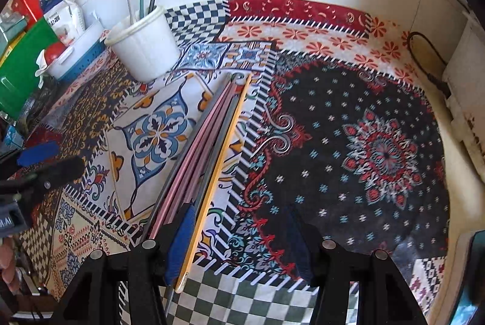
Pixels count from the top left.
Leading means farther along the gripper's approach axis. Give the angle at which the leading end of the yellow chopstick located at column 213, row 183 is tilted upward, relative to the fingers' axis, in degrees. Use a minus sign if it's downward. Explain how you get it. Ends: upper column 251, row 73; lower column 179, row 293
Axis, lower to upper (right, down, forward): [0.26, -0.90, 0.35]
Fingers: [-0.03, -0.26, 0.96]
Result: 54
